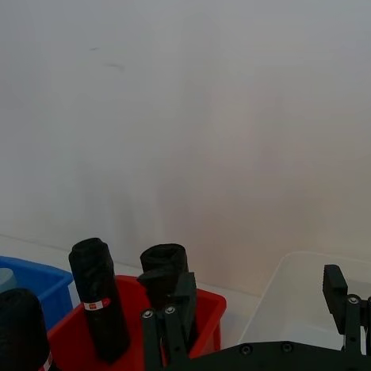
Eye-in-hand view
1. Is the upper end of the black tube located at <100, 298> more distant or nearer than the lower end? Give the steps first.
Ends: upper <86, 239>; lower <116, 360>
Axis, lower to upper (right, down, forward): x=-0.09, y=-0.93, z=-0.35
Result: Nearer.
